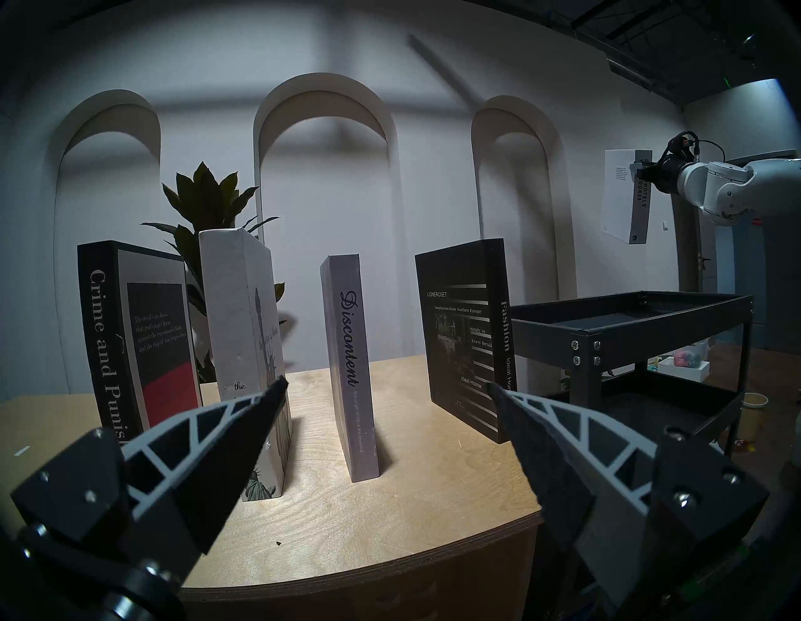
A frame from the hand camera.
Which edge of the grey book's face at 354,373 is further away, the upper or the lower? The lower edge.
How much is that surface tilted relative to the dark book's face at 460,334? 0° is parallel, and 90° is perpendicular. 81°.
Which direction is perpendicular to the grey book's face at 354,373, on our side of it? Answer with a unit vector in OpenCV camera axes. x=0.25, y=0.08, z=-0.96
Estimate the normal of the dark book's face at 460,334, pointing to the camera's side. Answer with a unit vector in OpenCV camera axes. x=-0.91, y=0.15, z=-0.39
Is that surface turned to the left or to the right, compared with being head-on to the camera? To the left.
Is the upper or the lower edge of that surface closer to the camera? The upper edge.
